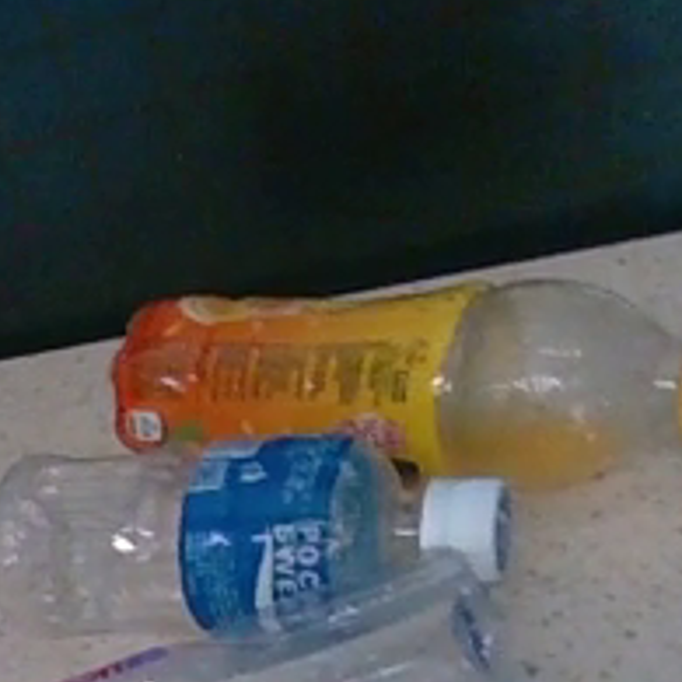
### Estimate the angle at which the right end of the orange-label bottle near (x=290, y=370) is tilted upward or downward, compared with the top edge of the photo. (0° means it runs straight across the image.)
0 degrees.

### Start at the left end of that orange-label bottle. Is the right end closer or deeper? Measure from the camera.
Closer.

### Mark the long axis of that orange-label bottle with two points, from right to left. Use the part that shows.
(x=477, y=369) and (x=113, y=371)

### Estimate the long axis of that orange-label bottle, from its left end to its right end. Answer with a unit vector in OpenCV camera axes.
x=0.91, y=0.03, z=-0.42

